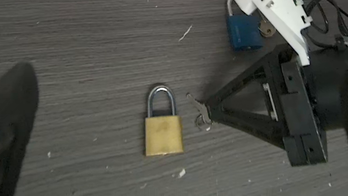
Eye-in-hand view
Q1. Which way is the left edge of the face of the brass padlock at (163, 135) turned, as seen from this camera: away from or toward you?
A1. toward me

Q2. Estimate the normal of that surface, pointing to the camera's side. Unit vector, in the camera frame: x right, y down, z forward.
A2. x=0.25, y=-0.18, z=-0.95

